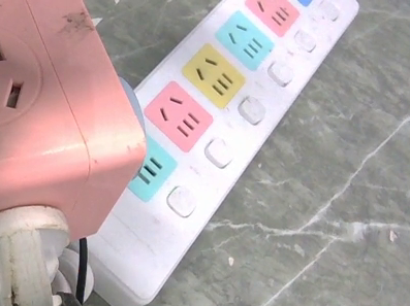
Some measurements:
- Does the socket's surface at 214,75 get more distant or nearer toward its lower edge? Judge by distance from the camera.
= nearer
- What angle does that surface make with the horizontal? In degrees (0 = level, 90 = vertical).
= 2 degrees
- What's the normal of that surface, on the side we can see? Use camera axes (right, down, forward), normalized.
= x=0.55, y=-0.43, z=-0.71
